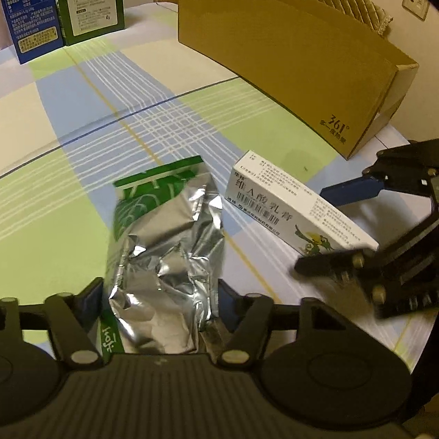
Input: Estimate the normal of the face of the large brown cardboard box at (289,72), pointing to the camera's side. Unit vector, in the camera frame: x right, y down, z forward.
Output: x=-0.77, y=0.49, z=-0.41
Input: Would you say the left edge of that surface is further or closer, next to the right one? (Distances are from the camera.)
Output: further
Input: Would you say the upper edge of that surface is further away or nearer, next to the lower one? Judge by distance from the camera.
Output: nearer
